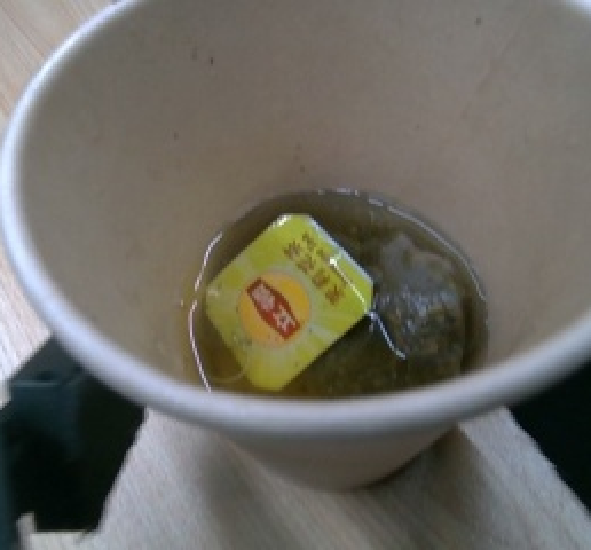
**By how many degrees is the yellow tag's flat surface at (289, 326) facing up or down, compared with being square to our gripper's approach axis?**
30° up

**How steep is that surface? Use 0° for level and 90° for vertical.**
22°

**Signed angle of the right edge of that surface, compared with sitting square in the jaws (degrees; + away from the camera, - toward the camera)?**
-13

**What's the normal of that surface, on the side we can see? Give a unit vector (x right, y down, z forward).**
(-0.19, -0.21, -0.96)

